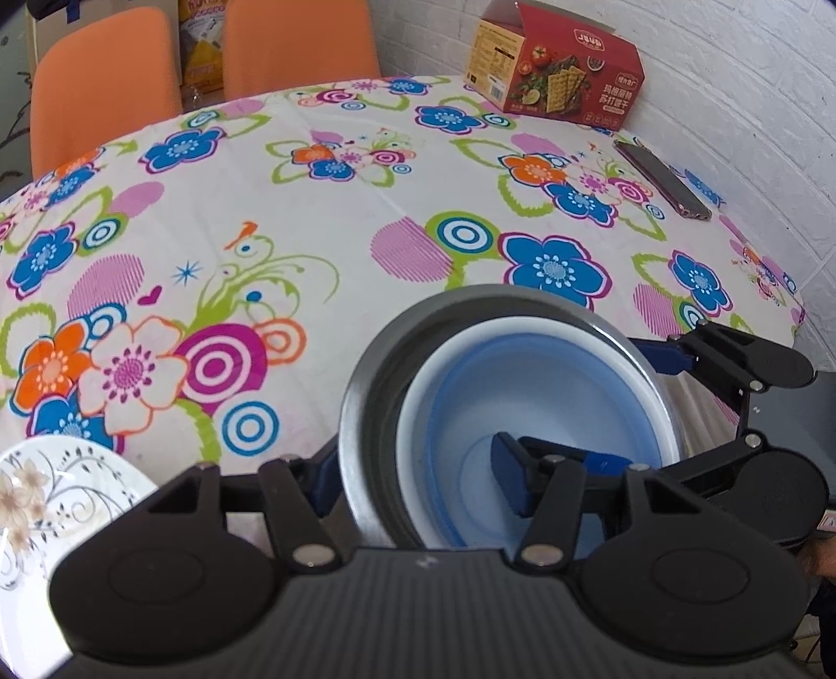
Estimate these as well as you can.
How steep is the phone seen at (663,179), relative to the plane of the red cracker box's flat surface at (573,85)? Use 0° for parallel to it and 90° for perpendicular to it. 89°.
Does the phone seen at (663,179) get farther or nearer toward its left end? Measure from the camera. Farther.
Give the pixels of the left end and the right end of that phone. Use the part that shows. (617,138) and (706,223)
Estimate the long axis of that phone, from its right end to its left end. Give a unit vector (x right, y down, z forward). x=-0.32, y=-0.80, z=0.50
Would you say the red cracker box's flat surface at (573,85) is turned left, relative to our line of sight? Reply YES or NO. NO
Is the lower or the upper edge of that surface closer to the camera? Upper.
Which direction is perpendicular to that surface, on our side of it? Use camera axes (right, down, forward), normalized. x=0.32, y=0.79, z=-0.52
